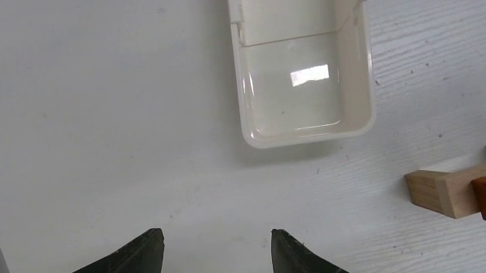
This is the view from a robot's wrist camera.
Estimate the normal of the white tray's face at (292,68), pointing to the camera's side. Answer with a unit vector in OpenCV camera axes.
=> [-0.06, -0.04, -1.00]
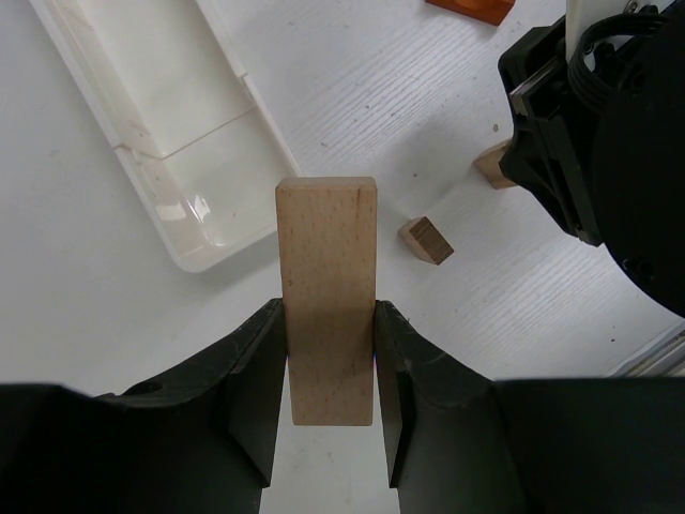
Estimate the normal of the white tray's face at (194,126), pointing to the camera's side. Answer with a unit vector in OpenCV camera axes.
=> [0.02, 0.05, -1.00]
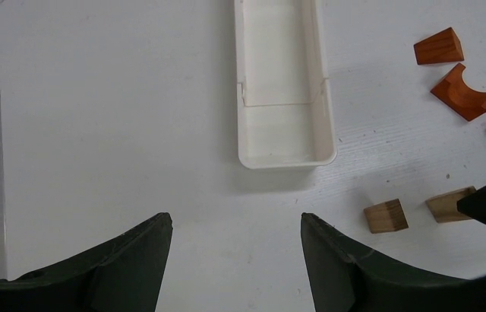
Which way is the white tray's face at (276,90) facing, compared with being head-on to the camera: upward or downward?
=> Up
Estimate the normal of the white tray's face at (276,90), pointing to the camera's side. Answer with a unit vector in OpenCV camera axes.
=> [-0.03, -0.28, -0.96]
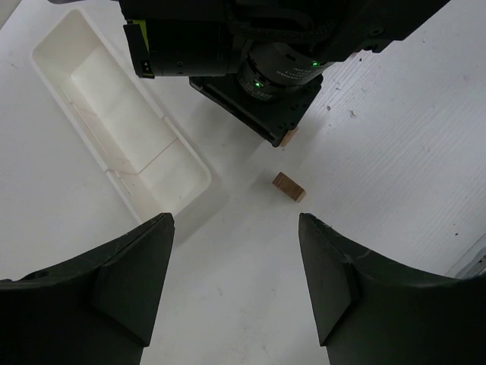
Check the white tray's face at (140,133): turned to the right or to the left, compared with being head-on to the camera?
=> Left
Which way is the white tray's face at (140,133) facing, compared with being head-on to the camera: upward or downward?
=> Up
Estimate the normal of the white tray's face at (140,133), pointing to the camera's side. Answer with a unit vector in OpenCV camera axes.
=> [-0.21, -0.10, -0.97]
